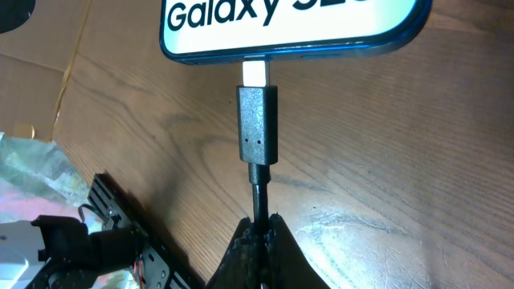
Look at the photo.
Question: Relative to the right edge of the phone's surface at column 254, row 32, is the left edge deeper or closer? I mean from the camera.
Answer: deeper

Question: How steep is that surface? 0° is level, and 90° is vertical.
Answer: 10 degrees

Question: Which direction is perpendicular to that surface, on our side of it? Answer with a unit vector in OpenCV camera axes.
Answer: x=-0.49, y=0.06, z=-0.87

